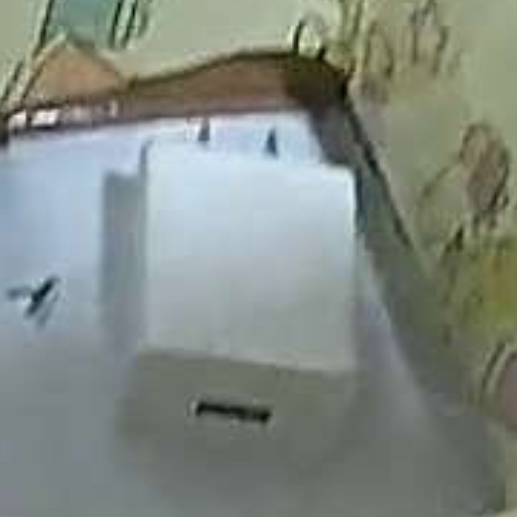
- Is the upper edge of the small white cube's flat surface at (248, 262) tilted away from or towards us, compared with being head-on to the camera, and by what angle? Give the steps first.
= Normal (right, down, forward): (0.19, -0.57, -0.80)
Result: away by 35 degrees
